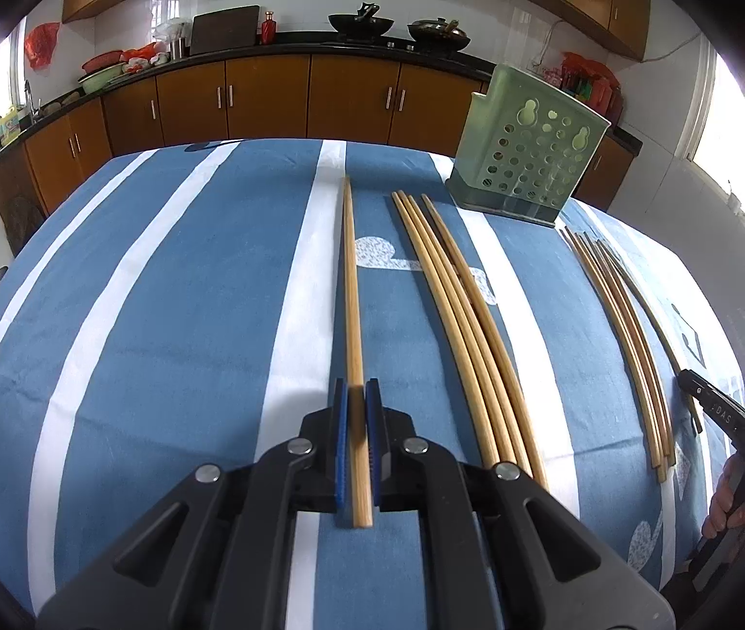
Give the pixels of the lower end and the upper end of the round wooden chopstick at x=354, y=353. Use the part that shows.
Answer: x=363, y=527 and x=346, y=178
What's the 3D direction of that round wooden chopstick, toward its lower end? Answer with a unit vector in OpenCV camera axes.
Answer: [0.08, 0.77, -0.64]
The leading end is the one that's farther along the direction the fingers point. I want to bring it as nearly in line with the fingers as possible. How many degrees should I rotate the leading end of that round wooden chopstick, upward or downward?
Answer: Turn it down by 35°.
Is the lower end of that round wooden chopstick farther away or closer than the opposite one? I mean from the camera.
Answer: Closer.
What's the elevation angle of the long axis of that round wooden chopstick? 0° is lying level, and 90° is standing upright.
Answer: 2°.
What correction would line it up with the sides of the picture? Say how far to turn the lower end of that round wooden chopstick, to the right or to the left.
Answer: Turn it left by 3°.
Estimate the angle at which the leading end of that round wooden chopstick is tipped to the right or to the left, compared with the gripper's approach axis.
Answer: Left by 3°.
